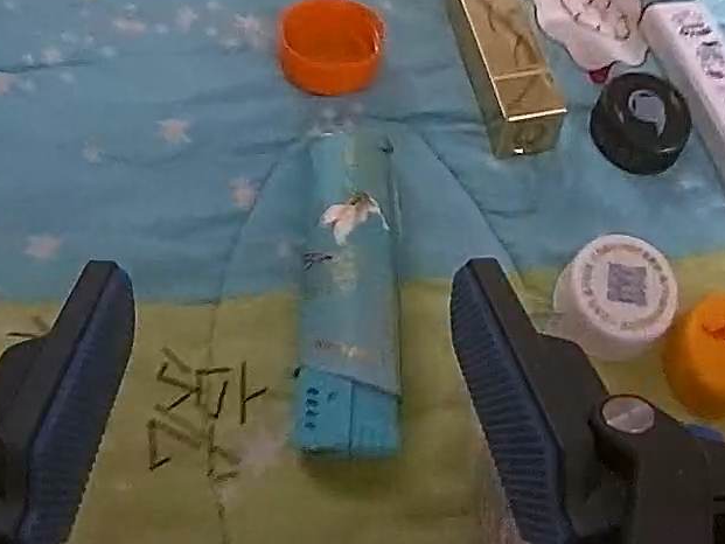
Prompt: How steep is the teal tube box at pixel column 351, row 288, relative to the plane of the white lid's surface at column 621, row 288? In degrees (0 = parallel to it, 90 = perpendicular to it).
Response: 4 deg

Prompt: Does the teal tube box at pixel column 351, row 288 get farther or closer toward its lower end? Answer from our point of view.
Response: closer

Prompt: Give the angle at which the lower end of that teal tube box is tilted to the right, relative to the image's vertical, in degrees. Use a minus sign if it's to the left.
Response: -1

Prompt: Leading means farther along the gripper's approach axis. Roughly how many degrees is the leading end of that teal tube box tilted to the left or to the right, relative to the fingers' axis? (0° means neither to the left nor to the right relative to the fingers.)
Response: right by 4 deg

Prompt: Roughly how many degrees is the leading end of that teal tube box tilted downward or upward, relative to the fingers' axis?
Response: up by 32 deg

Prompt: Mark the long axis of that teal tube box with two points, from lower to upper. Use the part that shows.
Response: column 348, row 458 and column 351, row 118

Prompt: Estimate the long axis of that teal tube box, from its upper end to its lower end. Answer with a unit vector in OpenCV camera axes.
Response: [0.00, 0.88, -0.48]

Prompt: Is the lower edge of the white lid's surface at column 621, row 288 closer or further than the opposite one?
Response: closer

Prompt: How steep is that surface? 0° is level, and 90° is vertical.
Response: 1 deg

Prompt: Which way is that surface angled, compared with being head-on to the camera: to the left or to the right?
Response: right

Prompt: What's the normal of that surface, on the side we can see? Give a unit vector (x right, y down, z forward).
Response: [0.08, -0.42, -0.90]

